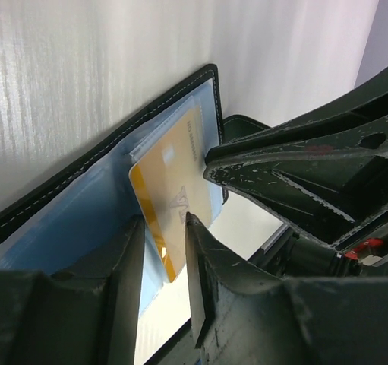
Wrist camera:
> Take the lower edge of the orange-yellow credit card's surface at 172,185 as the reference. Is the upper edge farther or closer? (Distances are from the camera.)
closer
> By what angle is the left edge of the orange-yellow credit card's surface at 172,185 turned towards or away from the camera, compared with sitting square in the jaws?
54° towards
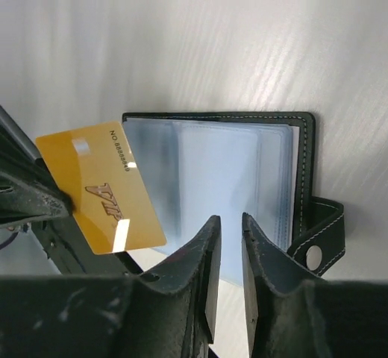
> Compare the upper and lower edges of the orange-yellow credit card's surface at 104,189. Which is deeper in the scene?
lower
